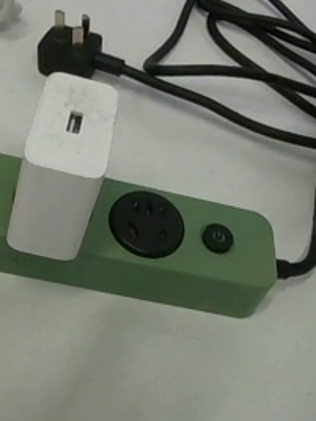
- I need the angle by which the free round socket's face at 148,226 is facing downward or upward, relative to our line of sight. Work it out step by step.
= Normal (right, down, forward): x=0.30, y=-0.58, z=-0.76
Result: 36 degrees upward
